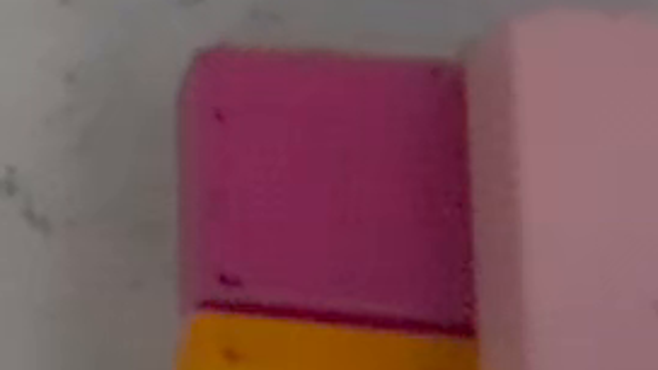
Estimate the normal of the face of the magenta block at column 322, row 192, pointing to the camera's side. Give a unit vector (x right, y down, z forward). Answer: [0.18, -0.33, -0.93]
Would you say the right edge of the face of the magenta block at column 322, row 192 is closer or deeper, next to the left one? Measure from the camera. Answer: Deeper.
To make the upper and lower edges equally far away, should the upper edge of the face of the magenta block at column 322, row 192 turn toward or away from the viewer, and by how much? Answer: Turn it toward the viewer by 20 degrees.
